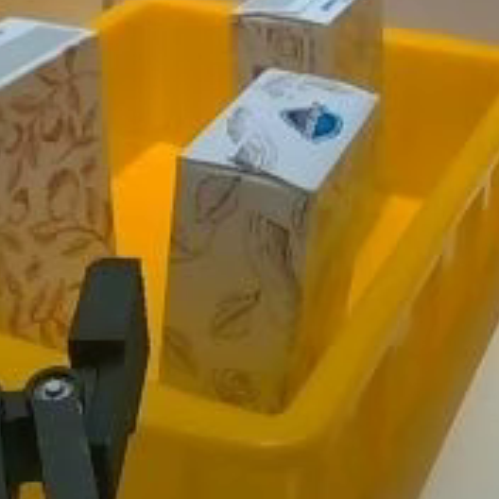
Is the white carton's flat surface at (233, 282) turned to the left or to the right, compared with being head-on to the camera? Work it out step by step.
Normal (right, down, forward): [-0.35, 0.48, -0.80]
Result: To the left.

